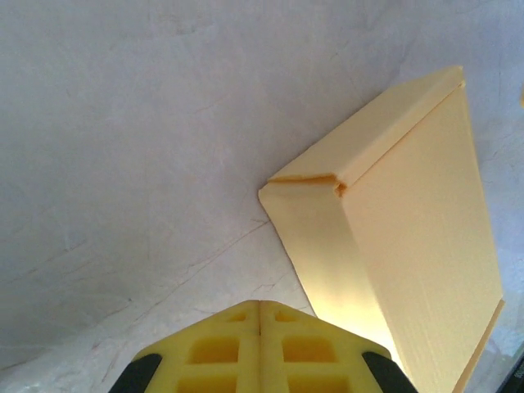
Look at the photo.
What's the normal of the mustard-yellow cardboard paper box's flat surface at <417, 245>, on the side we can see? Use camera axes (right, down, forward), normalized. x=0.59, y=0.06, z=-0.81
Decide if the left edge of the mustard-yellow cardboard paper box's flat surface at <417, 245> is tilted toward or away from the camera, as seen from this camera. toward the camera
